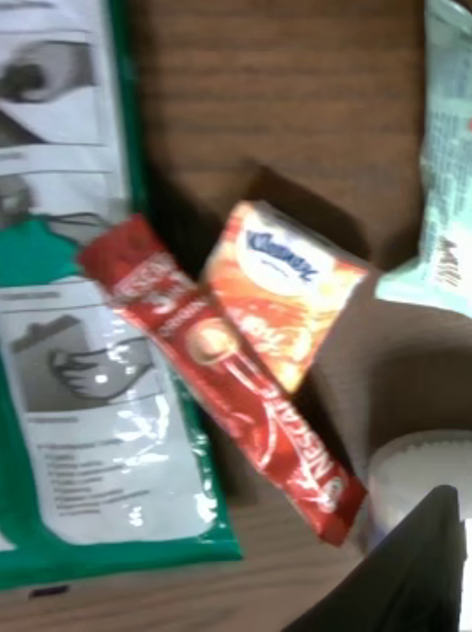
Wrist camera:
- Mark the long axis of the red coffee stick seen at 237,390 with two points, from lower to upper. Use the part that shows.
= 354,531 and 106,231
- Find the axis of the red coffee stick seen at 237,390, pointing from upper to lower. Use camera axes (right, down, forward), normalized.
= x=0.55, y=0.81, z=0.22
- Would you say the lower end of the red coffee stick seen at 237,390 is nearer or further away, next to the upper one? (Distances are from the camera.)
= further away
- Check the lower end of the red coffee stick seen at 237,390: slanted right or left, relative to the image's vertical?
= right
